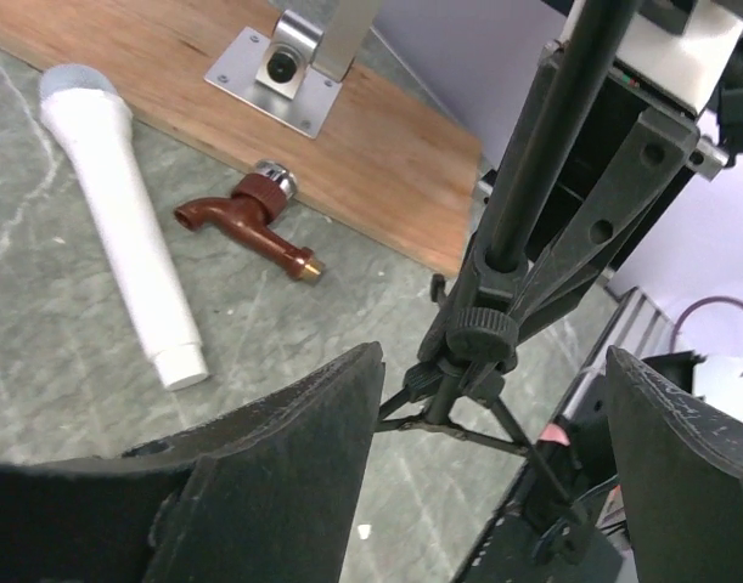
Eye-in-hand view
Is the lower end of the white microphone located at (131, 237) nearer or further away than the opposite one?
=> Nearer.
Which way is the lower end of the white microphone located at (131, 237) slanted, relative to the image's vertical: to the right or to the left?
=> Right.
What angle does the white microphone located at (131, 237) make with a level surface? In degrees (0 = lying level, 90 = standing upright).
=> 1°.
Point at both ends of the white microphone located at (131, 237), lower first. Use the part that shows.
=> (186, 386) and (67, 64)
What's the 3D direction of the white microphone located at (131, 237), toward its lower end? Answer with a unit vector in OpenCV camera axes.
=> (0.38, 0.88, -0.28)
